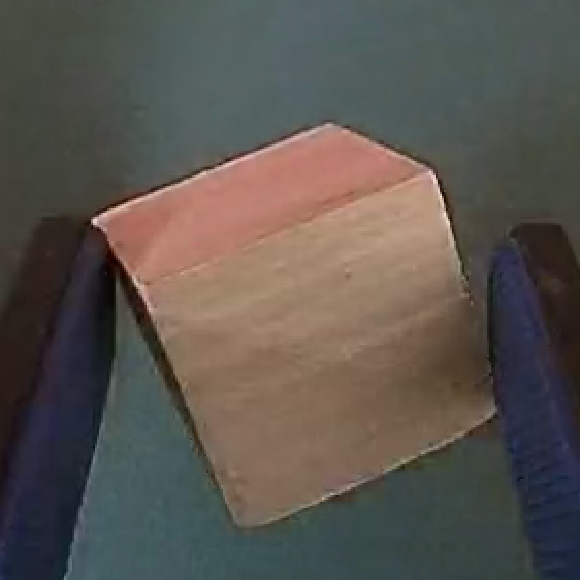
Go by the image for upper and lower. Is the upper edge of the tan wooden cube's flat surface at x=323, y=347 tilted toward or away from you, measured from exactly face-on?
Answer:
toward me
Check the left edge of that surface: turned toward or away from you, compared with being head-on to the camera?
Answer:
toward me
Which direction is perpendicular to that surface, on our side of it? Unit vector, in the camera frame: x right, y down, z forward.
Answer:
x=0.29, y=0.37, z=-0.88
